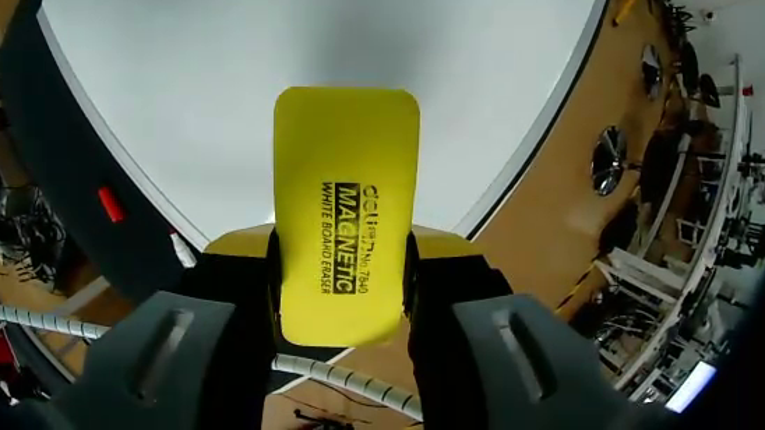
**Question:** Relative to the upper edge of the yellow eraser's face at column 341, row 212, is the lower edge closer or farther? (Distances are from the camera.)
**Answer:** Farther.

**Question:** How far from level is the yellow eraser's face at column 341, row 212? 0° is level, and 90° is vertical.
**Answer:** 5 degrees.

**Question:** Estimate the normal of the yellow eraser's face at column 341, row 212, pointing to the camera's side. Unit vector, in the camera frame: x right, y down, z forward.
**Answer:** x=0.15, y=0.27, z=-0.95

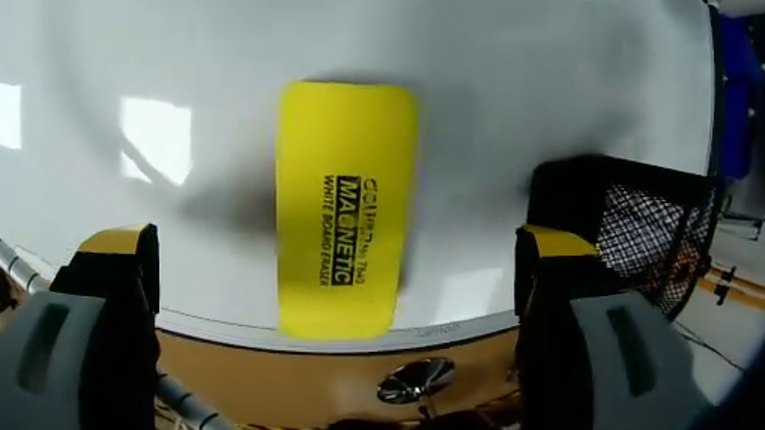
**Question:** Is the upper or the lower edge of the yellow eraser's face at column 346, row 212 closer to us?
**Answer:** The upper edge.

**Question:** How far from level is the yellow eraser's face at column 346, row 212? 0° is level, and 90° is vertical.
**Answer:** 1 degree.

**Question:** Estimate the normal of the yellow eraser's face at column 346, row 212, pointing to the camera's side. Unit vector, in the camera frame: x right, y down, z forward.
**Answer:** x=0.22, y=0.35, z=-0.91

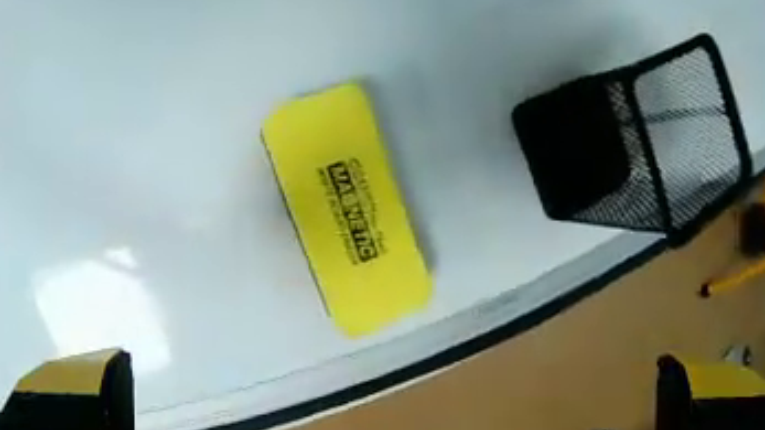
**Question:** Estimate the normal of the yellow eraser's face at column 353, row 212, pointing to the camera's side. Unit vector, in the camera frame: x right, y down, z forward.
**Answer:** x=0.22, y=0.07, z=-0.97

